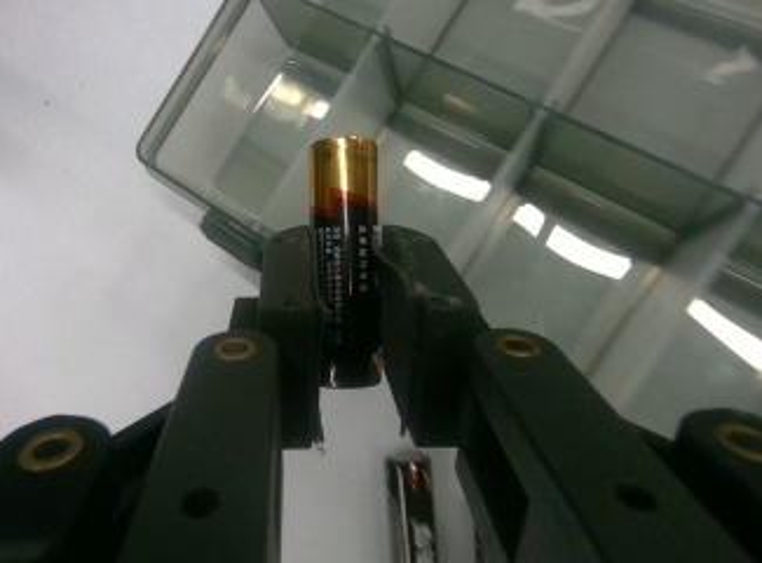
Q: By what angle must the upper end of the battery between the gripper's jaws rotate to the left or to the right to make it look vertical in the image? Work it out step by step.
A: Ends: upper (341,136); lower (355,386)
Result: turn it right by 3°
